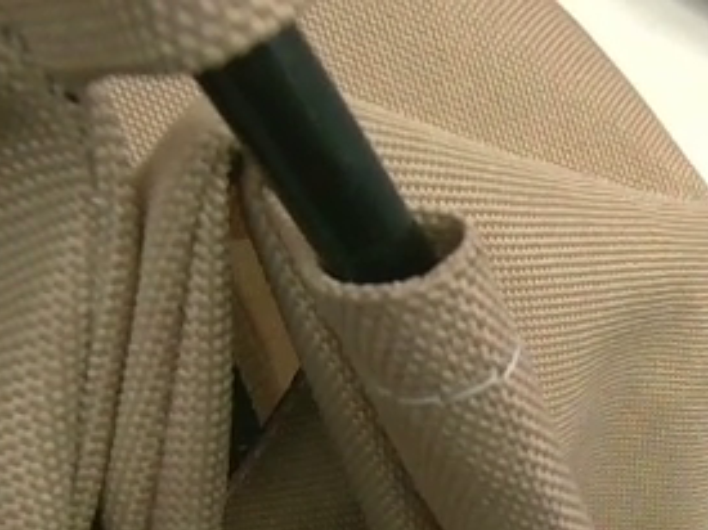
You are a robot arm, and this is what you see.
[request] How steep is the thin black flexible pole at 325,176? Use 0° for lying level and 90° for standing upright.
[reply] 28°
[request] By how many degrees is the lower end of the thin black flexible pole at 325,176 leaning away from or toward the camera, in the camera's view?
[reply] Away from the camera by 17°
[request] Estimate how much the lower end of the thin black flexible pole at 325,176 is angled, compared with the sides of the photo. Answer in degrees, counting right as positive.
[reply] 33
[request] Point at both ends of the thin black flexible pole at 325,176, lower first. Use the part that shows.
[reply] 397,288 and 244,48
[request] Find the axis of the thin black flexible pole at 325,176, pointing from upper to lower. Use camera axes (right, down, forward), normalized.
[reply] (0.50, 0.79, 0.36)
